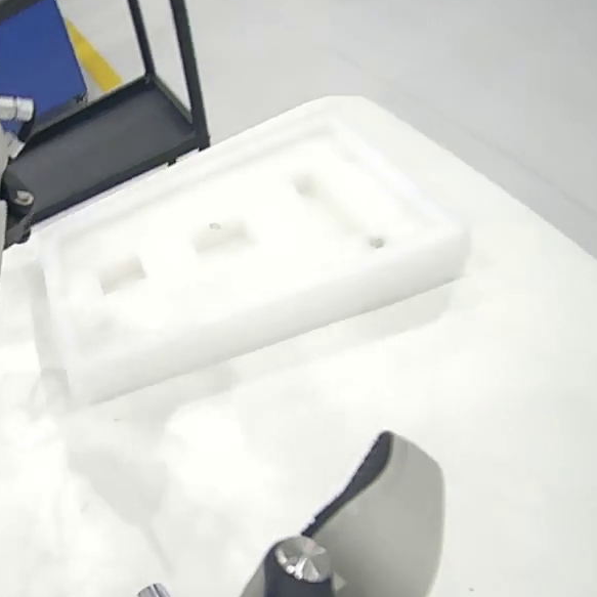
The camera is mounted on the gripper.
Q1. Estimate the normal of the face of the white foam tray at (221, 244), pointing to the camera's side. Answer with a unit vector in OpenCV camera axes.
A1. [-0.02, -0.69, -0.72]

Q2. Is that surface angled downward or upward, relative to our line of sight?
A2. Up.

